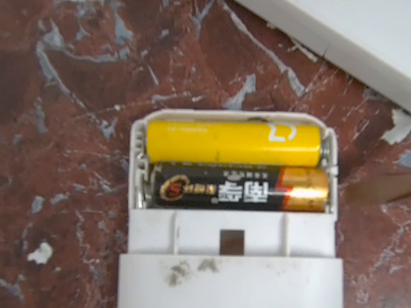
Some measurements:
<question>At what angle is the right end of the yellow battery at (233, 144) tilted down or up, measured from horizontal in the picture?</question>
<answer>down by 3 degrees</answer>
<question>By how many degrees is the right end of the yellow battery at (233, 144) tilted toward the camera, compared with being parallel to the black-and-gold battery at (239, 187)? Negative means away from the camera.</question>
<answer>1</answer>
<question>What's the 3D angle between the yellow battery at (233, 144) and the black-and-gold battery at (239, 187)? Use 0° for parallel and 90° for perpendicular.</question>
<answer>1 degree</answer>
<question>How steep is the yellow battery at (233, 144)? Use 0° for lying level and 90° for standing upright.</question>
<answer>3 degrees</answer>
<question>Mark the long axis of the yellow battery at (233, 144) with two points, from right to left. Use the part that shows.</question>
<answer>(320, 149) and (146, 139)</answer>
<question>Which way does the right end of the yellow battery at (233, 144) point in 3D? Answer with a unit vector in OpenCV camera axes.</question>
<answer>(1.00, 0.05, -0.08)</answer>
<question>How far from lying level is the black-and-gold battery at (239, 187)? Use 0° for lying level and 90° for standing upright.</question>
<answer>2 degrees</answer>
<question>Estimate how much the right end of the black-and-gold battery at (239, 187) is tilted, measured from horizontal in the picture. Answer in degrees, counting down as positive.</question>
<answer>3</answer>
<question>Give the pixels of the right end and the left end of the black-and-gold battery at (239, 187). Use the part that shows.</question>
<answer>(328, 191) and (151, 184)</answer>
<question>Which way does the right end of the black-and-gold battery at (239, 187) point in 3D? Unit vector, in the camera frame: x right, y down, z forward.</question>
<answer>(1.00, 0.04, -0.06)</answer>
